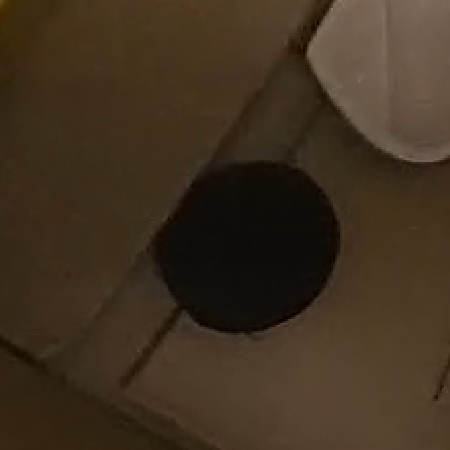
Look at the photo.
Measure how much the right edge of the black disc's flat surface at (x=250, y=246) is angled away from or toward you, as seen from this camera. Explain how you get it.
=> Normal (right, down, forward): x=0.04, y=-0.03, z=-1.00
Result: 3 degrees away
